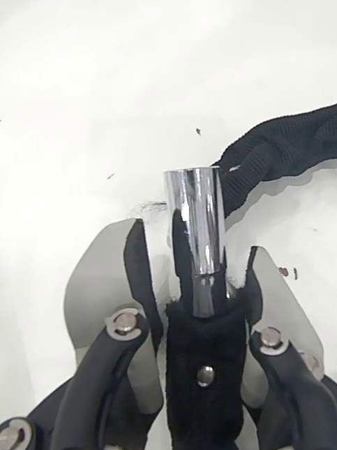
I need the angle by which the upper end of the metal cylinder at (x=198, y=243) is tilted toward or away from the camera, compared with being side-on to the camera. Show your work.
Ends: upper (x=189, y=168); lower (x=207, y=317)
Axis, lower to upper (right, down, forward): x=-0.11, y=-0.99, z=0.11
Result: away by 3 deg

